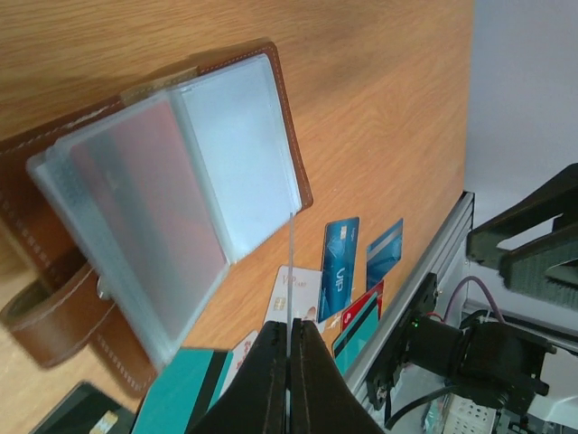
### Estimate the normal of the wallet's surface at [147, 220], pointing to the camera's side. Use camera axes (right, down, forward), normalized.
x=0.93, y=-0.04, z=-0.36

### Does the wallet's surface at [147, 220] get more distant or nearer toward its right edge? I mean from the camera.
more distant

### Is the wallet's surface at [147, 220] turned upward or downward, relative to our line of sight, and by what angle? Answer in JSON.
{"direction": "up", "degrees": 2}

